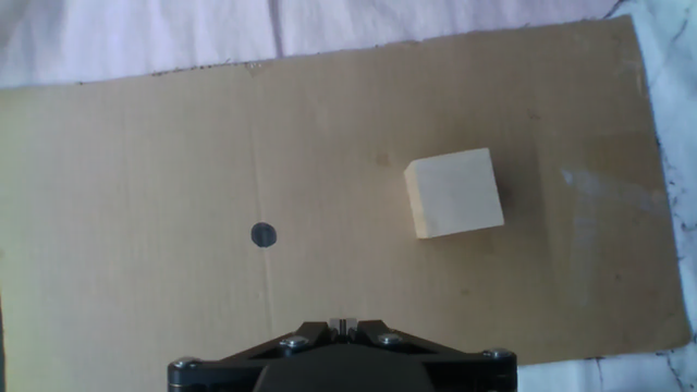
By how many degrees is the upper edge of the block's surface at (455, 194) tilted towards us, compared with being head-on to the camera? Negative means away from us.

-3

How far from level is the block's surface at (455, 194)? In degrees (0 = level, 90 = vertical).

3°

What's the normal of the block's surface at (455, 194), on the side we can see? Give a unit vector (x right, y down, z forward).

x=-0.03, y=-0.05, z=-1.00

